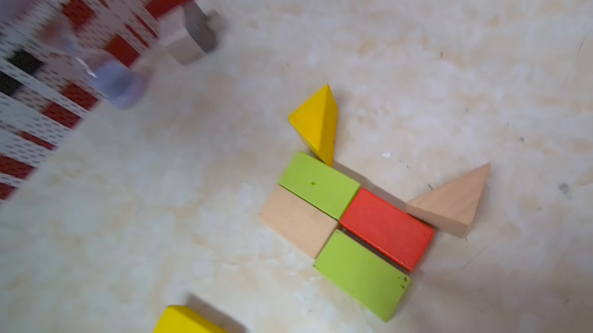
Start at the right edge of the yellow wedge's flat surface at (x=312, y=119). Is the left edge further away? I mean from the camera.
yes
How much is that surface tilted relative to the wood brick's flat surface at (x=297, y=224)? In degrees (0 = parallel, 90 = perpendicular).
2°
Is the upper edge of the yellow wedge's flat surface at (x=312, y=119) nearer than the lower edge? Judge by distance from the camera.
no
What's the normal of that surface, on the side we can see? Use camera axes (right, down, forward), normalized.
x=-0.38, y=-0.47, z=-0.80
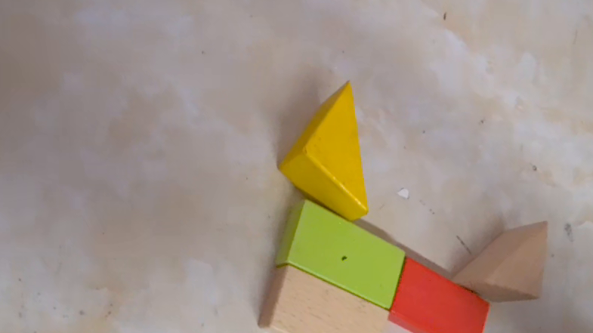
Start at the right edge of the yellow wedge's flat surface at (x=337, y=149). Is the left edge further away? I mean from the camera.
no
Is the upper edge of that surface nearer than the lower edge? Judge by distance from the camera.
no
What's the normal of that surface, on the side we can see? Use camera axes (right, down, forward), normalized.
x=0.44, y=-0.26, z=-0.86
